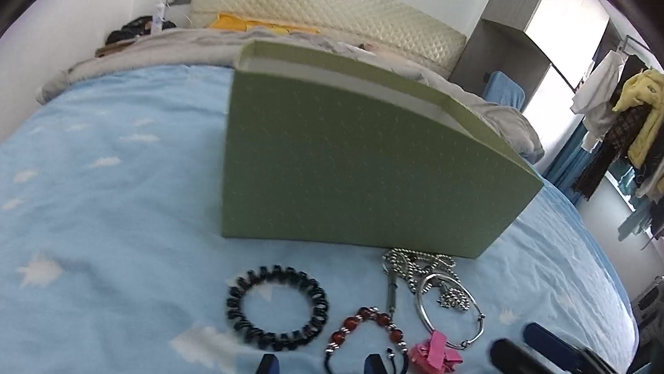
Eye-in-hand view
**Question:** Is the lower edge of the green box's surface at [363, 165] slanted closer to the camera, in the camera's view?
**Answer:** nope

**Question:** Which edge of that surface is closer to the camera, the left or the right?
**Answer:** the left edge

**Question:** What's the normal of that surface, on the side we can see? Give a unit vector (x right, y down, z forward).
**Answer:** [0.18, 0.60, -0.78]

